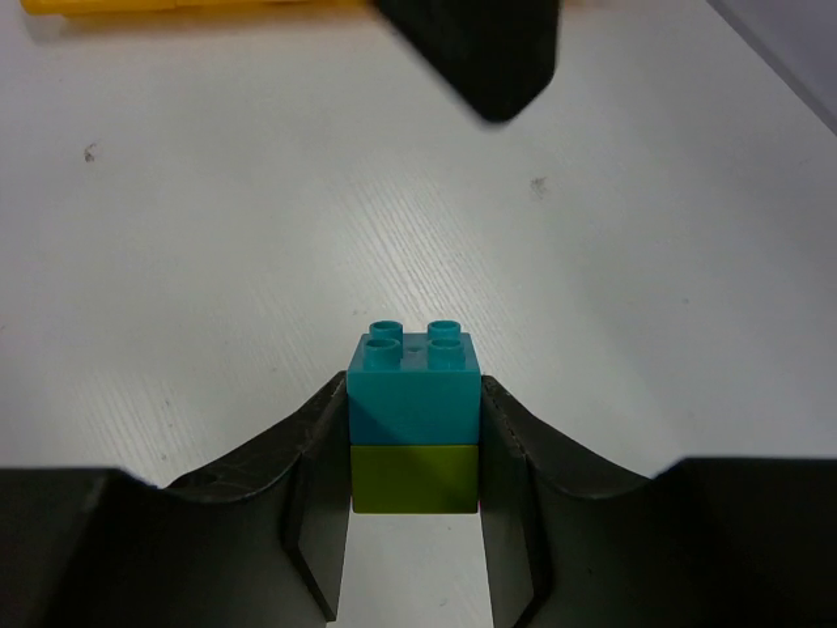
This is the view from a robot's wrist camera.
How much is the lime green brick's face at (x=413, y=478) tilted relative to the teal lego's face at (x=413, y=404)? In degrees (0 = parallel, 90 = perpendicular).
6°
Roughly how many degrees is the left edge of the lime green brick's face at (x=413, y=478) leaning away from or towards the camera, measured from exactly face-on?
away from the camera by 1°
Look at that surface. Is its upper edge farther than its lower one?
no
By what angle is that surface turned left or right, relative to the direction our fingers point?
0°
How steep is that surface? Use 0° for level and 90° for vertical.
36°
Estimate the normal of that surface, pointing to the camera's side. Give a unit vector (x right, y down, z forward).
x=-0.01, y=0.29, z=-0.96
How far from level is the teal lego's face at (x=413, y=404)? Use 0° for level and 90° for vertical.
30°
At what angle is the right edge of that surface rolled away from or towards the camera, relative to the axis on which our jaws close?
towards the camera by 1°
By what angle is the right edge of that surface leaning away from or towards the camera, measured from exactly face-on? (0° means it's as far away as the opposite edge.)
towards the camera by 2°
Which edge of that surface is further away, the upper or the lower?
the lower edge
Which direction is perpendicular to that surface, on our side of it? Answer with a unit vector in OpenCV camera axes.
x=-0.03, y=0.18, z=-0.98
